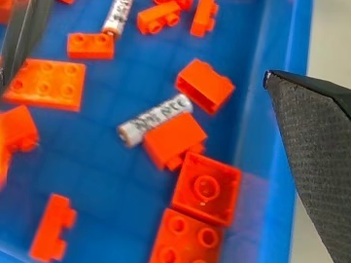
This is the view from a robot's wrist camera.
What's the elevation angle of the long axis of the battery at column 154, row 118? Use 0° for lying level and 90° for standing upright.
3°

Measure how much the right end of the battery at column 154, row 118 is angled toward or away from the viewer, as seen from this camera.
away by 19°

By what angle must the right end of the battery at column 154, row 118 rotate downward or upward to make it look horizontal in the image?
turn it down by 31°

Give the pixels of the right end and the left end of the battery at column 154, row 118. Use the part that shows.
column 187, row 97 and column 120, row 138

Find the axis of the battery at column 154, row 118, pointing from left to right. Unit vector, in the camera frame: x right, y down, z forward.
[0.79, -0.51, 0.35]

